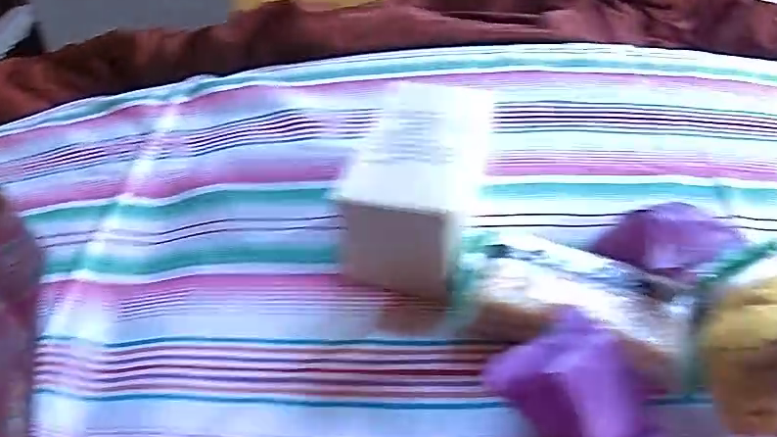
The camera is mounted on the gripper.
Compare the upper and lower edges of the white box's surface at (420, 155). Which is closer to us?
Lower
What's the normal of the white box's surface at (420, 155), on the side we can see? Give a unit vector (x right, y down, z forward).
(-0.09, -0.73, -0.68)
